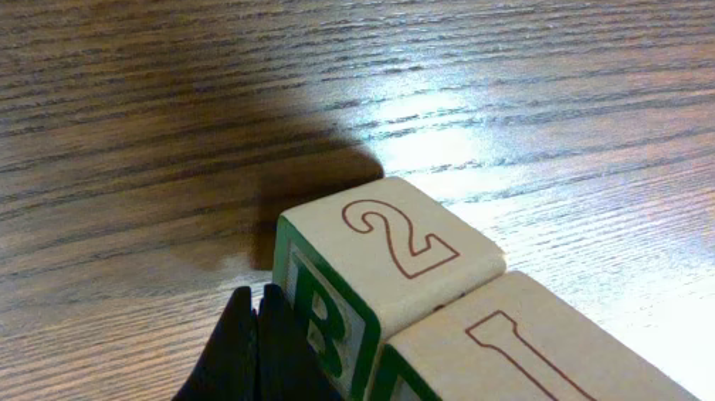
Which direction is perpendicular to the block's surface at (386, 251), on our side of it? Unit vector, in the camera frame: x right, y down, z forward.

x=0.15, y=-0.78, z=-0.61

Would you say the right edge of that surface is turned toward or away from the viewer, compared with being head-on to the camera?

away from the viewer

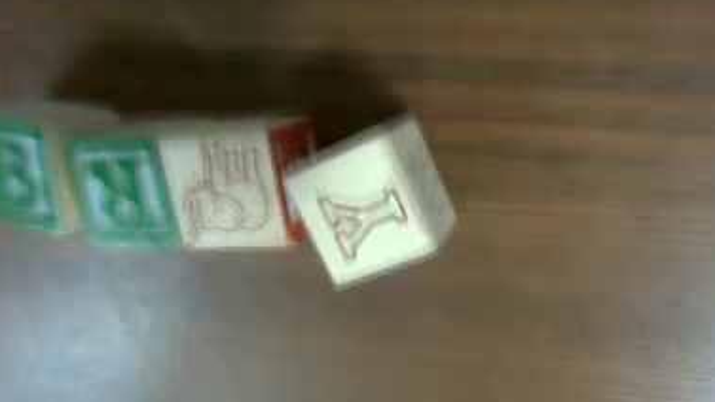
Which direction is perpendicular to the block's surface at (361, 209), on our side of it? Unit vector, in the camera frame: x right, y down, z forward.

x=-0.26, y=0.29, z=-0.92

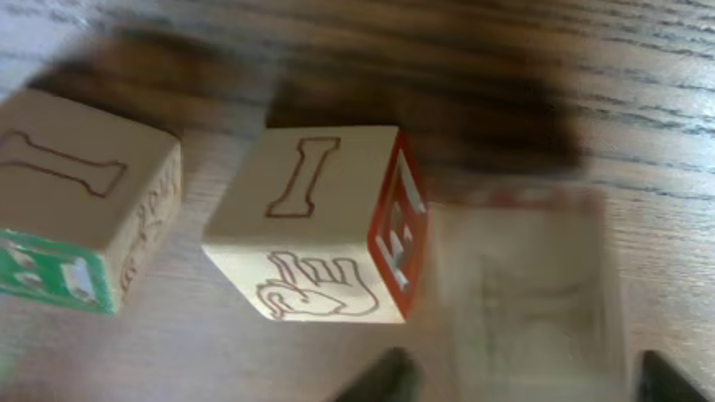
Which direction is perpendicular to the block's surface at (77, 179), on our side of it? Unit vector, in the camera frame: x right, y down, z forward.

x=0.17, y=-0.61, z=-0.77

